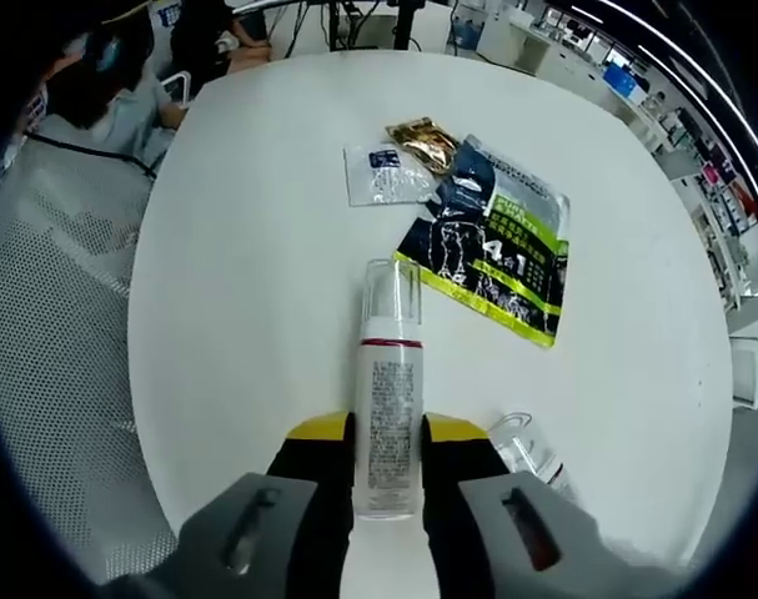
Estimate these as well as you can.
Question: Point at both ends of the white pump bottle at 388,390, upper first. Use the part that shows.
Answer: 392,258 and 383,519

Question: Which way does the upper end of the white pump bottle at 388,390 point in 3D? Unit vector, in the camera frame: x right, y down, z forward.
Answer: x=0.05, y=-0.91, z=0.42

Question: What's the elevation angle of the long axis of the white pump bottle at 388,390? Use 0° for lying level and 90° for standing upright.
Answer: 5°

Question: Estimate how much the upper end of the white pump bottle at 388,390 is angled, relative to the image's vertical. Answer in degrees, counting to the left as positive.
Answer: -2

